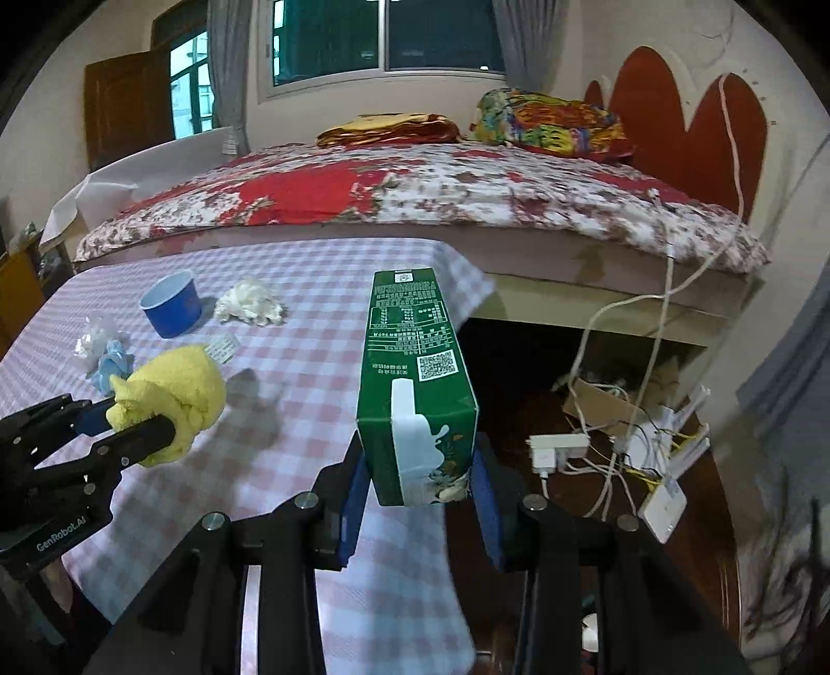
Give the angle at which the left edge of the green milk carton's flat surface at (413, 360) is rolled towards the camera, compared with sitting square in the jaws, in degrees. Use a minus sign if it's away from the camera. -4
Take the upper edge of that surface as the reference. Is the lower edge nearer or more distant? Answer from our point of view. nearer
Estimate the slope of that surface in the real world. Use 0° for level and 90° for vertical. 7°
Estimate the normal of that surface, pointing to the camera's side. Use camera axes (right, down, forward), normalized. [-0.07, -0.84, -0.53]
